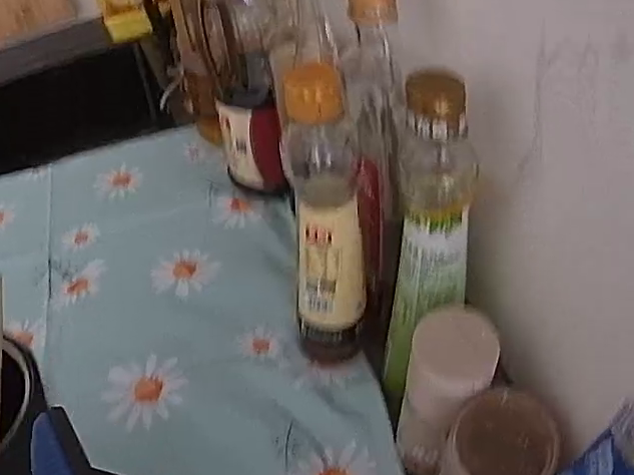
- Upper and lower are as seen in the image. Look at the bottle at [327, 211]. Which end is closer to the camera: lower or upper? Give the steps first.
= Ends: upper [309, 61]; lower [329, 362]
Axis, lower to upper (right, down, forward): [-0.05, -0.84, -0.54]
Result: Upper.
